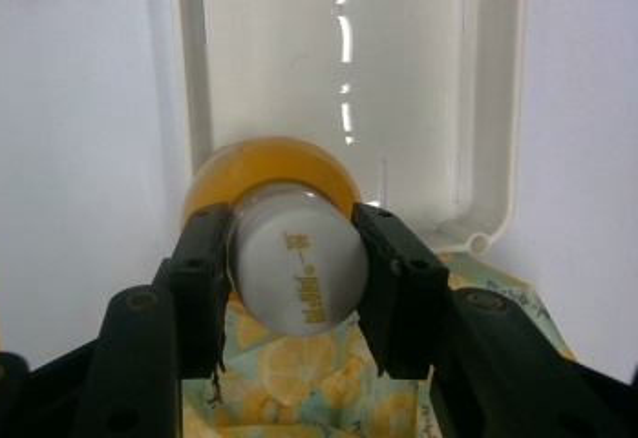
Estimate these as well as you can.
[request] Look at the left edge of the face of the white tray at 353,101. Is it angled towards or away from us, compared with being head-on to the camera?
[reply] towards us
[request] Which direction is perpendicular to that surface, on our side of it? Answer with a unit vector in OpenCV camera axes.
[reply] [0.27, 0.19, -0.95]
